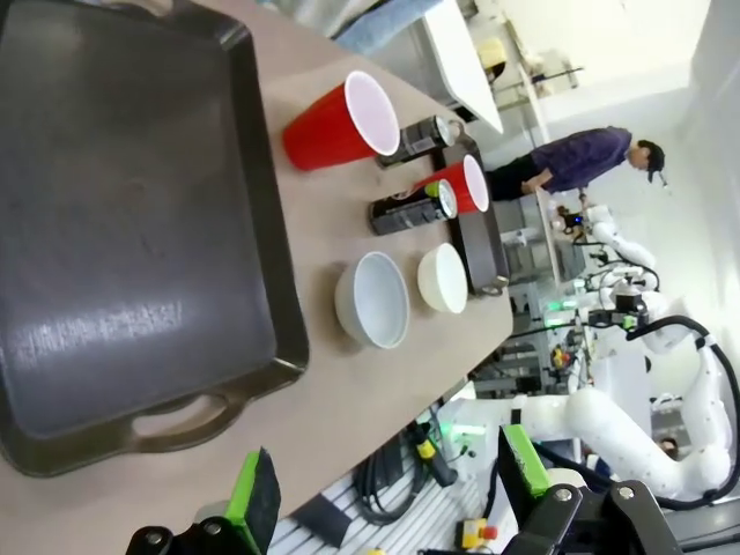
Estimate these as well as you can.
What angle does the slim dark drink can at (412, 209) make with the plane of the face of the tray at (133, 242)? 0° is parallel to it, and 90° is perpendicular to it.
88 deg
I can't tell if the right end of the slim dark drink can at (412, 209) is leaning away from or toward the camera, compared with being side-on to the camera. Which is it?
Toward
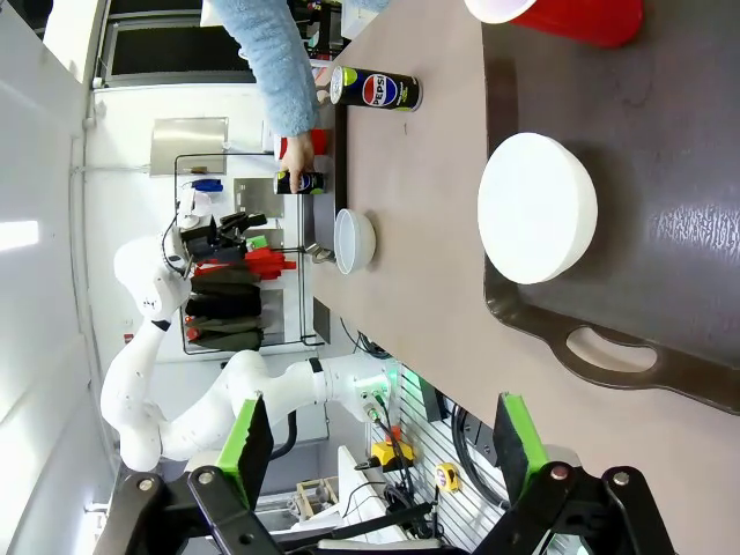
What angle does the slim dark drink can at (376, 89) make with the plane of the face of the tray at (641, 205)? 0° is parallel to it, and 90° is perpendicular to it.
88 deg
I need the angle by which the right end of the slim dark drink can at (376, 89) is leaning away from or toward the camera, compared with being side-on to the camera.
Away by 22 deg
